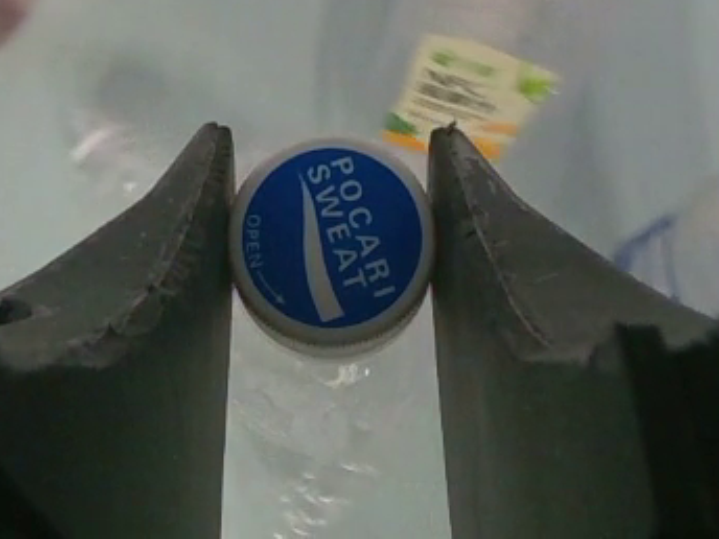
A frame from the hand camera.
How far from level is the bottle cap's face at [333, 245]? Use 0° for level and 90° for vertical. 5 deg
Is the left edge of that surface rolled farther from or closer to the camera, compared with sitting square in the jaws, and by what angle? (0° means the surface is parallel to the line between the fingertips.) 2 deg closer
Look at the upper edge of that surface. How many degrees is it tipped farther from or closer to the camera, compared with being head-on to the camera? 17 deg farther
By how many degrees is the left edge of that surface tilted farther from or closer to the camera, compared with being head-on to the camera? 1 deg closer
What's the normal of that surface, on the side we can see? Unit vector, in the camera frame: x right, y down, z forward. [0.04, -0.26, -0.96]
